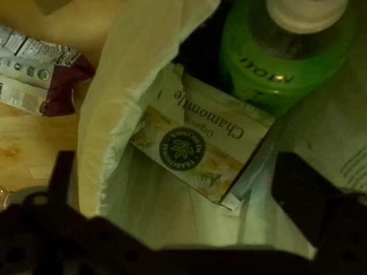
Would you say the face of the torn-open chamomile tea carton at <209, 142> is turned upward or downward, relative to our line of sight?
Up.
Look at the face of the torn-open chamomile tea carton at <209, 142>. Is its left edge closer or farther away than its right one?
Farther away.
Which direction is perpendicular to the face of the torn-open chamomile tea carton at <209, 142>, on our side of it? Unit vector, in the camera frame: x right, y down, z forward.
[-0.24, -0.23, -0.94]
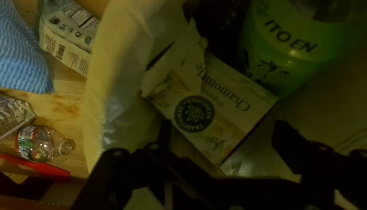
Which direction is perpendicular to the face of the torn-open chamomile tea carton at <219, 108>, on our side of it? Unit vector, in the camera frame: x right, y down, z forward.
[-0.25, -0.35, -0.90]
